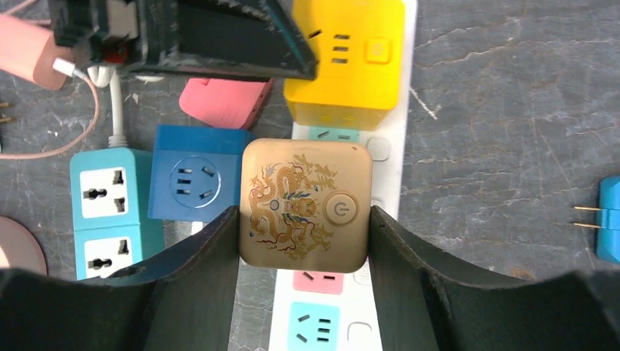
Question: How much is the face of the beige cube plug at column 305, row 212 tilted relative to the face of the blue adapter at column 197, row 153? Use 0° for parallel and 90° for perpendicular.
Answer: 1 deg

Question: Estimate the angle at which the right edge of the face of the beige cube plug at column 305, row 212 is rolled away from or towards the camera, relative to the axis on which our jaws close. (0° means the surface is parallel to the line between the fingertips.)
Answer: Towards the camera by 3 deg

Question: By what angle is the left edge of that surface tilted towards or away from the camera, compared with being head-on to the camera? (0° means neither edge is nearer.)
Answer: Away from the camera by 3 deg

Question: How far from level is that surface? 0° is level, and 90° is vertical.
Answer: 1 deg

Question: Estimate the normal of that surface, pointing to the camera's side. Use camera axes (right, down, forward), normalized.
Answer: (-0.05, -0.03, -1.00)

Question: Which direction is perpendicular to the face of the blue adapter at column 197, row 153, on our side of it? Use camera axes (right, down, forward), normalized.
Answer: (-0.04, -0.05, -1.00)

